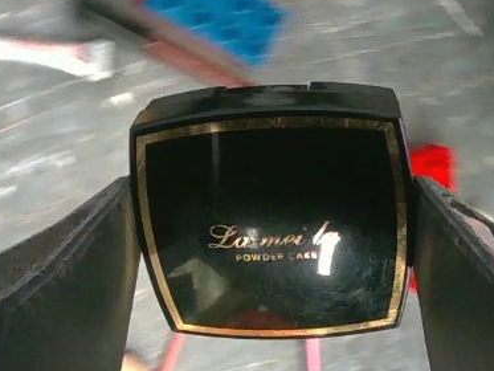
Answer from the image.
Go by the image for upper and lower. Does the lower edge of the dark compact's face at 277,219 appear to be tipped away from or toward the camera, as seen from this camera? away from the camera
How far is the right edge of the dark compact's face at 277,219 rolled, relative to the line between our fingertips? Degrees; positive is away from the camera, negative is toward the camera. -1
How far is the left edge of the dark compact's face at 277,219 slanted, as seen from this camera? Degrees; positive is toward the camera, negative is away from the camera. -2
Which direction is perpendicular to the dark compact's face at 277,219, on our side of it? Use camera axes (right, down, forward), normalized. (-0.07, 0.38, -0.92)
